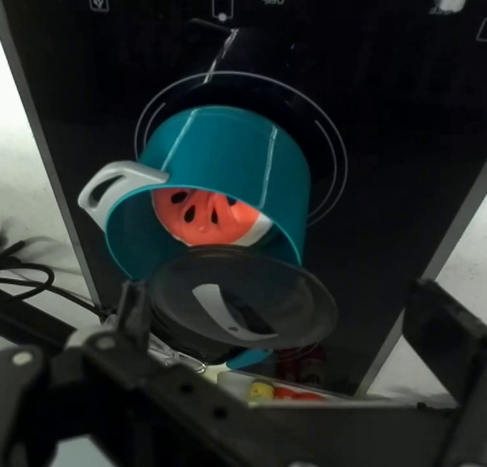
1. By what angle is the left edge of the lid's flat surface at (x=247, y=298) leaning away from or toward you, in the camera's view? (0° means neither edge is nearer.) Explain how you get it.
Normal (right, down, forward): (-0.08, 0.72, -0.69)
Result: away by 8 degrees
